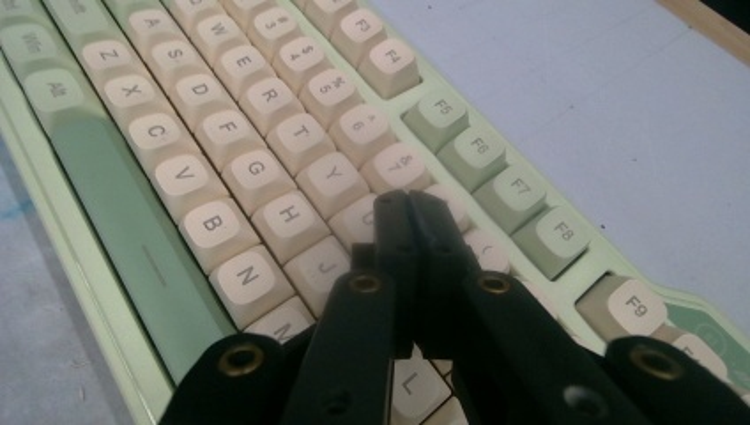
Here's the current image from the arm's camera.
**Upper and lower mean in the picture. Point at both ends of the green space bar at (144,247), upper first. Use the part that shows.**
(74,118) and (207,363)

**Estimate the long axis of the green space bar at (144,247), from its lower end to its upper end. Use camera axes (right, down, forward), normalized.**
(-0.60, -0.74, 0.30)

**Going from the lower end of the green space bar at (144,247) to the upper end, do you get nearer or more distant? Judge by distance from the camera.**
more distant

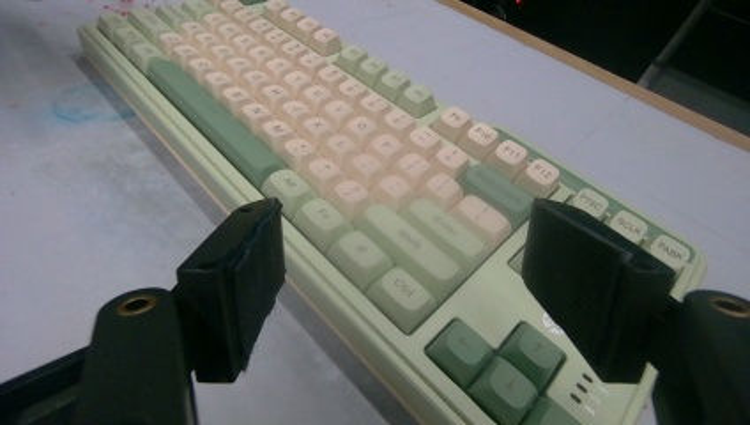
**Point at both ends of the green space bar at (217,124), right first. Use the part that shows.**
(273,178) and (151,61)

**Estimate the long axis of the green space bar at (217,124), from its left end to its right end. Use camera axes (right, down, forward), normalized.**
(0.69, 0.59, -0.41)

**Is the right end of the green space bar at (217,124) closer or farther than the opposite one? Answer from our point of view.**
closer

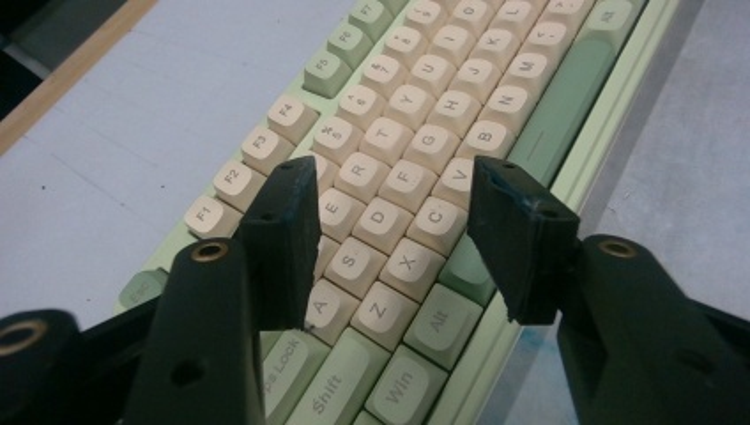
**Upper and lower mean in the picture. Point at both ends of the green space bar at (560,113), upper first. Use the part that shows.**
(599,39) and (526,177)

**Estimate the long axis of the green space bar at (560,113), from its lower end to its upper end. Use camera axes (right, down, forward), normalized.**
(0.52, -0.81, 0.26)

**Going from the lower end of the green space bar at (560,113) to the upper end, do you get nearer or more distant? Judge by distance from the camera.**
more distant

